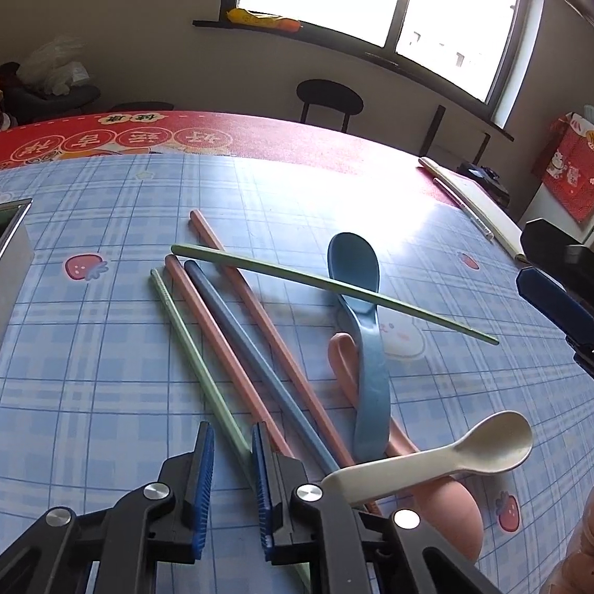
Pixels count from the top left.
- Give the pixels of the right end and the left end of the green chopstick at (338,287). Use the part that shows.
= (498,343) and (171,247)
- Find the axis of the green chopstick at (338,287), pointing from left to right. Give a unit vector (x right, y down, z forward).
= [0.96, 0.25, 0.10]
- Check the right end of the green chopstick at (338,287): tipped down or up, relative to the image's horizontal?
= down
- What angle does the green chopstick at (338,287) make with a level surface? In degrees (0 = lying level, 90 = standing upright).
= 2 degrees
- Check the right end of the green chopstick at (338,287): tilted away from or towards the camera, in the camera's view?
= away
